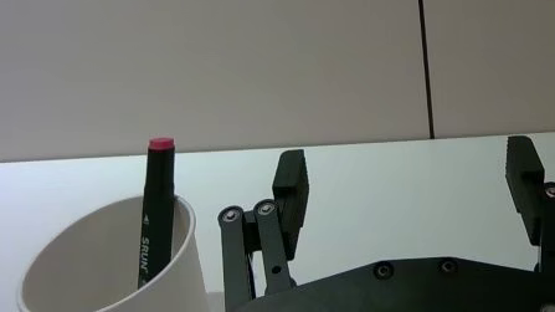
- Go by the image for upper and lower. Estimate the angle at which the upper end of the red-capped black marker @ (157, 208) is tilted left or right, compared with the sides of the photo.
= 4° right
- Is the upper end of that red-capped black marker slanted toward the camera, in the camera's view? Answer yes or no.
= yes
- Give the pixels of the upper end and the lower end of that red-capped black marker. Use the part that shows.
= (162, 138) and (152, 286)
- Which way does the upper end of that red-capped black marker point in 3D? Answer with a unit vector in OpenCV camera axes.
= x=0.02, y=-0.98, z=-0.20
